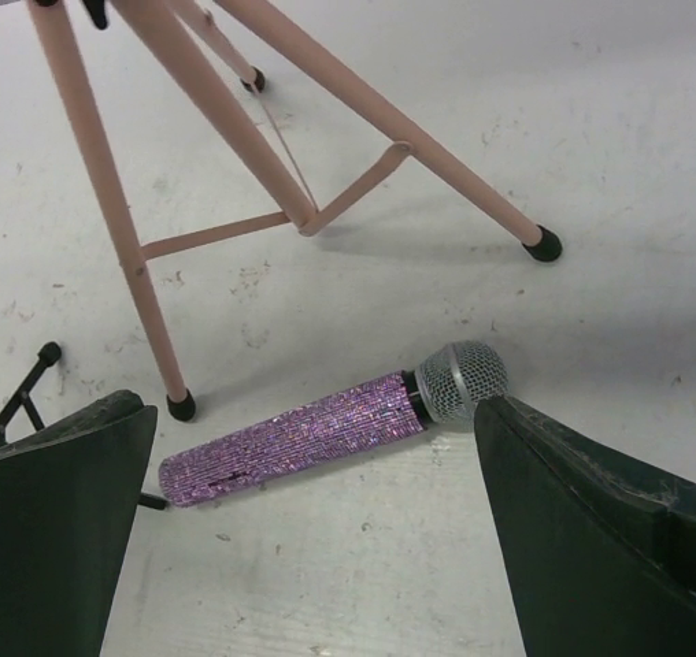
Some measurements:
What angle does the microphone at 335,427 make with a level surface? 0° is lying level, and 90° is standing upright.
4°.
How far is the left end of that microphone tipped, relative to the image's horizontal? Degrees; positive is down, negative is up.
20
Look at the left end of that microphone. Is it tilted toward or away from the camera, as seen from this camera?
Away from the camera.
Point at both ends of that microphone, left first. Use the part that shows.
162,491 and 504,365
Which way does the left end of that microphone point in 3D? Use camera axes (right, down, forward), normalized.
[-0.90, 0.37, 0.24]
